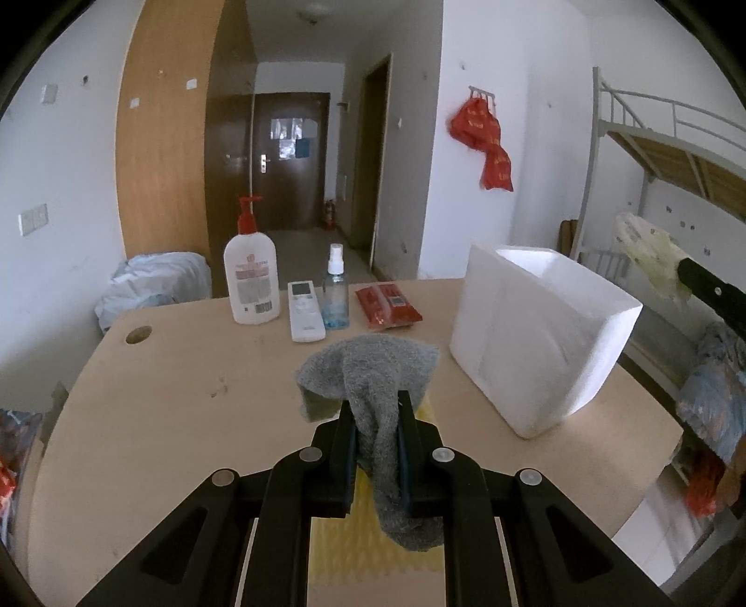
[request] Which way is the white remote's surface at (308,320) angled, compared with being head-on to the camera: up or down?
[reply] Up.
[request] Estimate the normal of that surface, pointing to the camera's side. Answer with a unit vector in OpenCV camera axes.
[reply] [0.05, -0.87, -0.48]
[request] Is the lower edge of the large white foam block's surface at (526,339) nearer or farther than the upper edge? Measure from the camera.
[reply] Farther.
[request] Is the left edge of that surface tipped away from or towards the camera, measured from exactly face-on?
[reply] Away from the camera.
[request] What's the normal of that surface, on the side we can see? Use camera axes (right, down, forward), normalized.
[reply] [-0.93, 0.11, -0.34]
